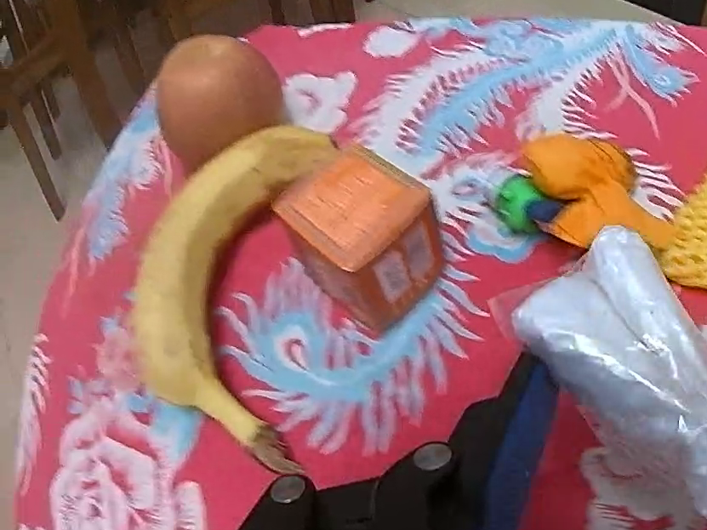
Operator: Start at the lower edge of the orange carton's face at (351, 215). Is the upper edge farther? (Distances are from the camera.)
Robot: yes
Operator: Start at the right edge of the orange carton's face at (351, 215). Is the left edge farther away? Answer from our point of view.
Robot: yes
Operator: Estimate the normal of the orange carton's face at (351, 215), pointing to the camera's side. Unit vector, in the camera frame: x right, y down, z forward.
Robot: (-0.26, -0.56, -0.78)
